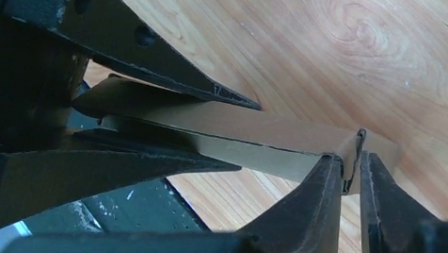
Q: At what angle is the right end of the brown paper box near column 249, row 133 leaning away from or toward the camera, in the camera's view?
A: 25° toward.
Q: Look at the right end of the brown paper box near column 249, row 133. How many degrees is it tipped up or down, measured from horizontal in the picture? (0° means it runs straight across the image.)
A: 13° down.
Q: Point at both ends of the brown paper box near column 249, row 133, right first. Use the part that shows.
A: column 395, row 166 and column 76, row 94
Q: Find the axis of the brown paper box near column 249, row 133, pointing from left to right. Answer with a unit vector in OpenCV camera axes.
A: (0.88, 0.21, -0.43)
